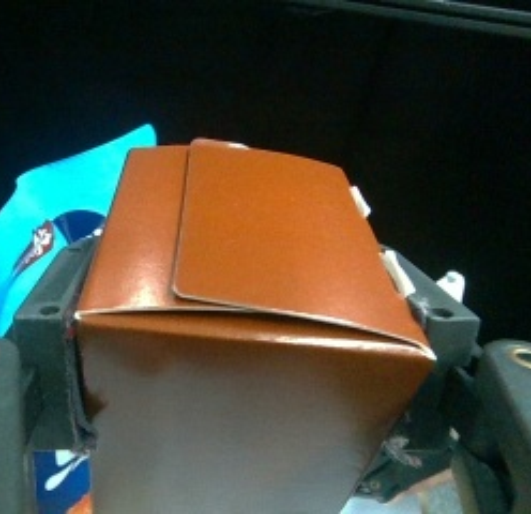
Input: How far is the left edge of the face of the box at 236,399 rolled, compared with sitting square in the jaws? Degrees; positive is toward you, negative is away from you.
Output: -2
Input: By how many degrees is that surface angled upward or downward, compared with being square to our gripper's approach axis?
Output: down by 16°
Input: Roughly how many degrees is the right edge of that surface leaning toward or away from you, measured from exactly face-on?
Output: away by 5°
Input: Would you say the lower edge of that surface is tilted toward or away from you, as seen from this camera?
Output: away
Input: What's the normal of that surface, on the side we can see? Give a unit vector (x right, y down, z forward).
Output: [0.12, 0.55, -0.83]
